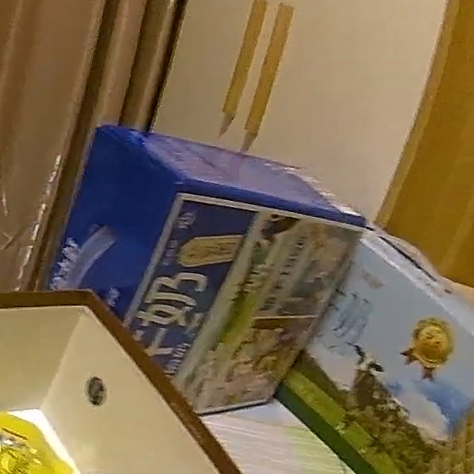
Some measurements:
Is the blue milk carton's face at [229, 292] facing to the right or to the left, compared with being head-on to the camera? to the right
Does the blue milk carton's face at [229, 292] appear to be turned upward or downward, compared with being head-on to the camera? downward
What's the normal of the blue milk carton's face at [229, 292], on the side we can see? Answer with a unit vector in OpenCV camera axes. [0.65, 0.53, -0.54]
